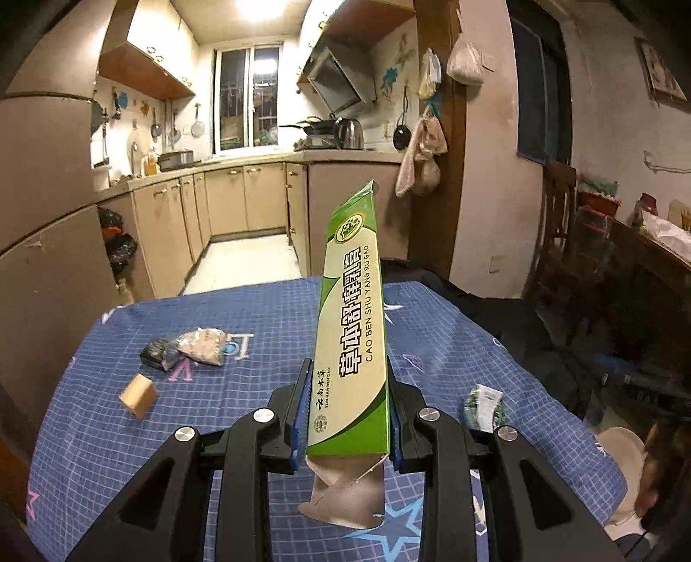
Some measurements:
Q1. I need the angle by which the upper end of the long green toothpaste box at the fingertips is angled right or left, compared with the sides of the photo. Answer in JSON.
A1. {"direction": "right", "degrees": 1}

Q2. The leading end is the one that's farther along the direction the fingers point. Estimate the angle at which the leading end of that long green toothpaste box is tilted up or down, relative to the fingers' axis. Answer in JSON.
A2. {"direction": "up", "degrees": 39}

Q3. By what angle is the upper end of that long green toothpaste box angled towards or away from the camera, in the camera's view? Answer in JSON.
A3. {"direction": "away", "degrees": 37}

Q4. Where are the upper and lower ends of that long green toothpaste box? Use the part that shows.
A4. (352, 181) and (346, 528)

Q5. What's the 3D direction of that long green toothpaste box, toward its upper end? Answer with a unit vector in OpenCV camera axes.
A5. [0.02, -0.78, 0.63]

